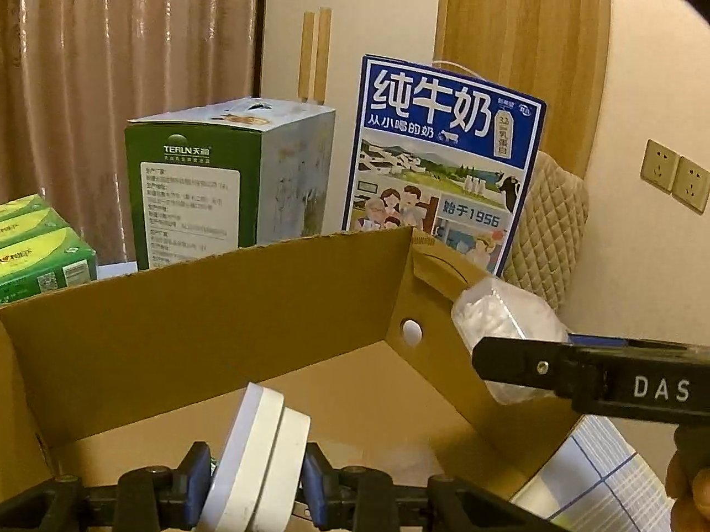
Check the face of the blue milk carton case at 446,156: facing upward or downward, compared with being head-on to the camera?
downward

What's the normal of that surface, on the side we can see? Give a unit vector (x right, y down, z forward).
(-0.19, 0.41, -0.89)

